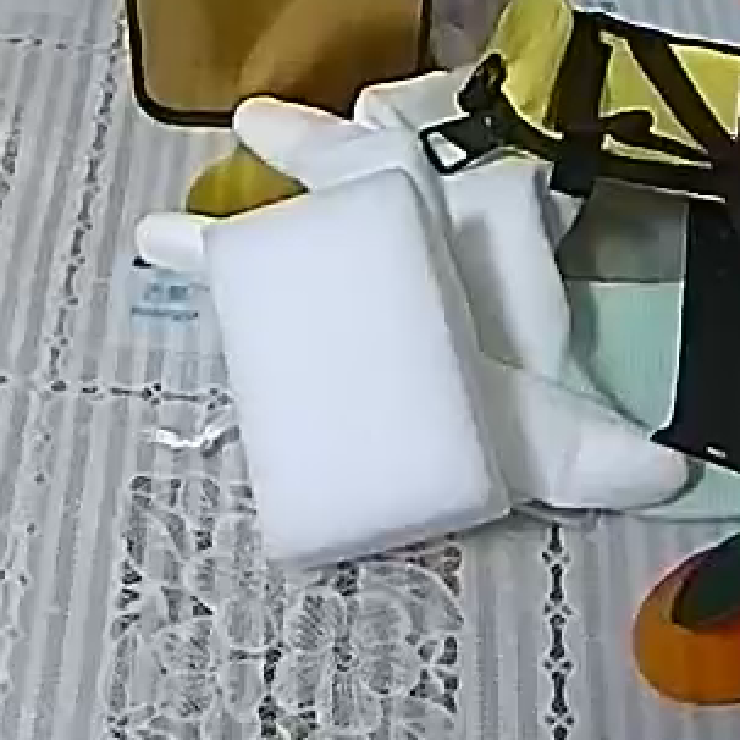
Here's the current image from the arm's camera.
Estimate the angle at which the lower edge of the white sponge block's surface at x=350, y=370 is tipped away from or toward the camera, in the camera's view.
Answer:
Toward by 12 degrees
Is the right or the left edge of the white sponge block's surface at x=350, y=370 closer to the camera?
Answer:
Right
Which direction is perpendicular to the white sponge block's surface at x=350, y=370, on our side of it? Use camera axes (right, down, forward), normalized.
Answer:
x=-0.22, y=-0.20, z=-0.96
